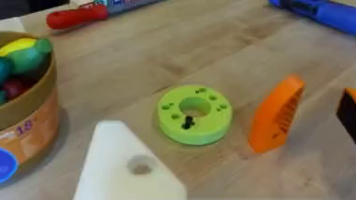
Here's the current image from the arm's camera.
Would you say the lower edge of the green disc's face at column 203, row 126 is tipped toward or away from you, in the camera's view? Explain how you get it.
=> Normal (right, down, forward): (0.04, -0.75, -0.66)
Result: toward me
